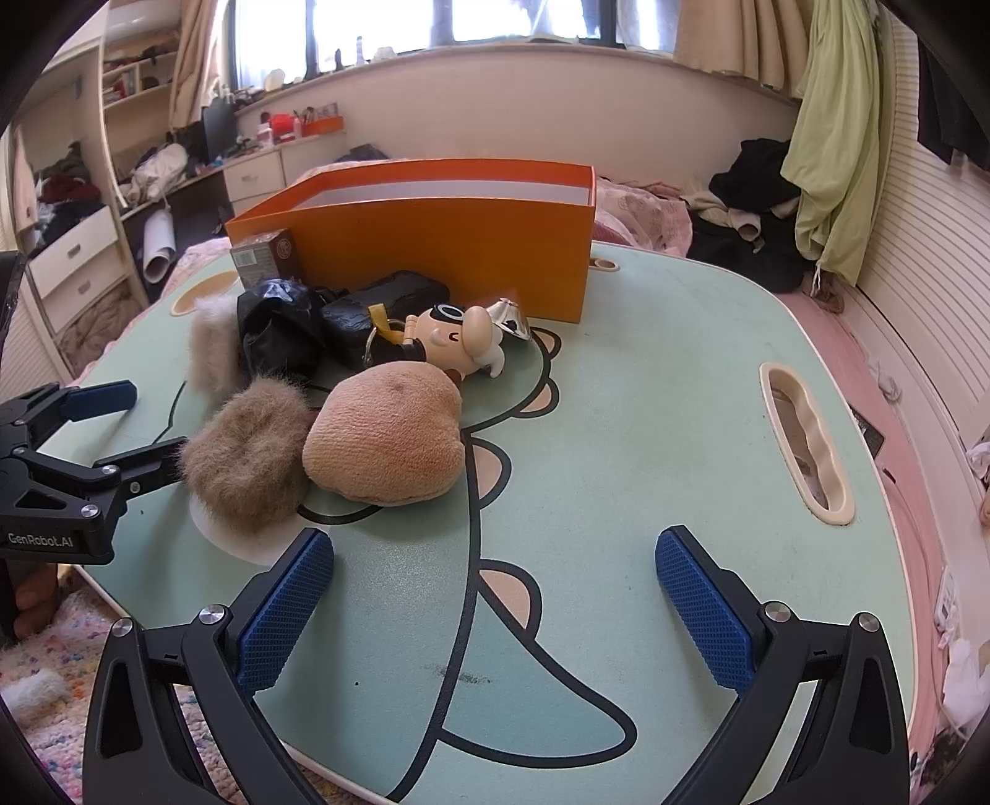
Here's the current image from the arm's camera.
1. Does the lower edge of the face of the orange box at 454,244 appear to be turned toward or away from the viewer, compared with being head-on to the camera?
Away from the viewer
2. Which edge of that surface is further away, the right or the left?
The left edge
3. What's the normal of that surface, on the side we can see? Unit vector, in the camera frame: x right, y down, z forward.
(-0.20, 0.72, -0.67)
